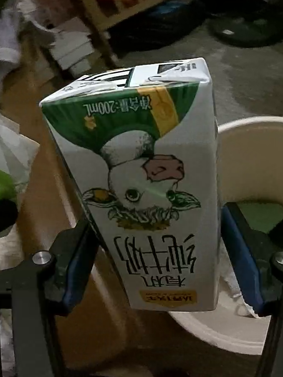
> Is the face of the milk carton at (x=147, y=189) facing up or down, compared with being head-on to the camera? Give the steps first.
Normal (right, down, forward): x=-0.14, y=0.58, z=-0.80
Result: down
